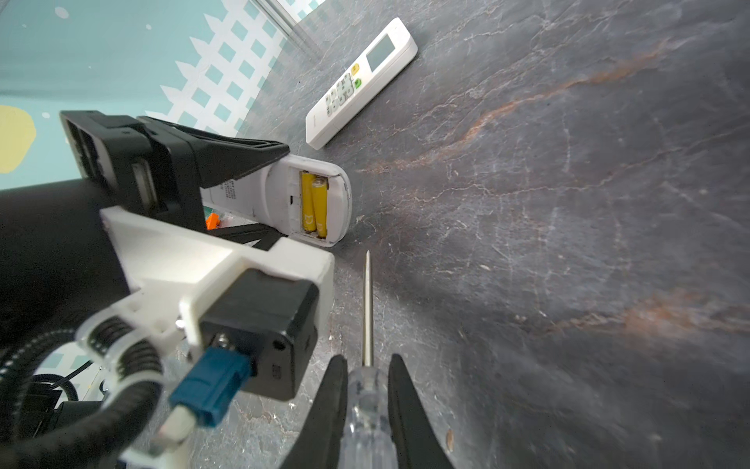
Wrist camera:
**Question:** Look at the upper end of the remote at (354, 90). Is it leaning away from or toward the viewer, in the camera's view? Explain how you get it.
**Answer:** Ends: upper (409, 32); lower (305, 140)
Axis, lower to upper (right, down, forward): x=0.76, y=-0.49, z=-0.42
Result: toward

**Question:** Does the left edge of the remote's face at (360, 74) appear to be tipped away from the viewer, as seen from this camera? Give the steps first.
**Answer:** Normal (right, down, forward): x=-0.62, y=-0.36, z=-0.70
Result: yep

